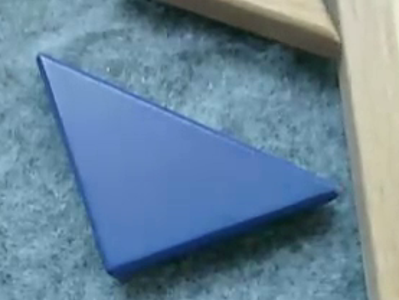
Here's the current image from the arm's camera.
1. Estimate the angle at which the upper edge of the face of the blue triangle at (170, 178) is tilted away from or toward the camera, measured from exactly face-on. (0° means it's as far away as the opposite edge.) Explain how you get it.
Normal (right, down, forward): (-0.04, -0.32, -0.95)
Result: 17 deg away from the camera
